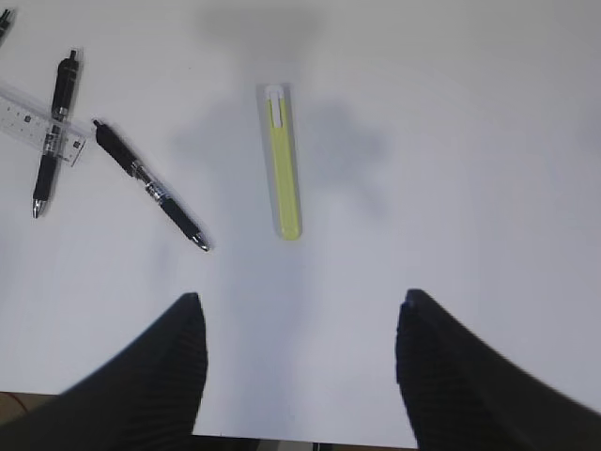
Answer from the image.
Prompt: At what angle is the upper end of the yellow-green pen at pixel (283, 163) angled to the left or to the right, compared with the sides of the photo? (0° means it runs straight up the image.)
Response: left by 7 degrees

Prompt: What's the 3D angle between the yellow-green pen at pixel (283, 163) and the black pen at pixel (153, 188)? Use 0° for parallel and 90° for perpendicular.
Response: 37 degrees

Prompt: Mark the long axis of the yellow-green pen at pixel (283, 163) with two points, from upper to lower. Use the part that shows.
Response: (274, 84) and (292, 240)

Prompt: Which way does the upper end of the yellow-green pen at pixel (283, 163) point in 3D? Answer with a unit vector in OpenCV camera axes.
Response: x=-0.12, y=-0.99, z=0.00

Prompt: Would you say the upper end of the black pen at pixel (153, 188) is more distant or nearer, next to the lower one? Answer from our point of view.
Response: more distant

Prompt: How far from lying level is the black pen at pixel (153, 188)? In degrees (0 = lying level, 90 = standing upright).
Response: 1 degree

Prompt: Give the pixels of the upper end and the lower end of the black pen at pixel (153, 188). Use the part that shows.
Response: (92, 121) and (209, 249)

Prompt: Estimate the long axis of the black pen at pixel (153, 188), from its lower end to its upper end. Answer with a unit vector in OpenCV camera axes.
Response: x=-0.68, y=-0.72, z=0.09

